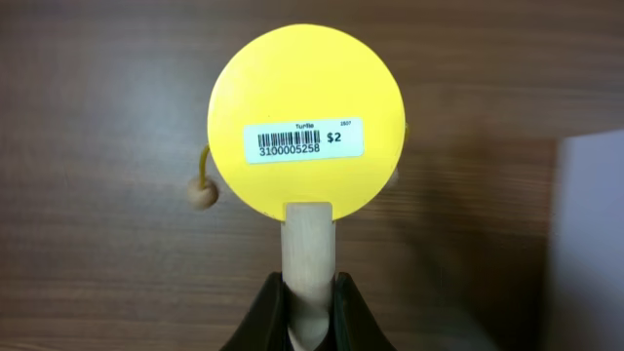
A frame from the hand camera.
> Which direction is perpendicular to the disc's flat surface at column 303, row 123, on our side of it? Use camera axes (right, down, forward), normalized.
x=0.02, y=0.07, z=-1.00
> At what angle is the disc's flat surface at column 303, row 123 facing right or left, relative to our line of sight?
0 degrees
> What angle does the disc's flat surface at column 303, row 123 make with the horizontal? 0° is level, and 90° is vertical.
5 degrees
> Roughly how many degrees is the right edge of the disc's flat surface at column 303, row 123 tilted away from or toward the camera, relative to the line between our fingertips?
1 degree away
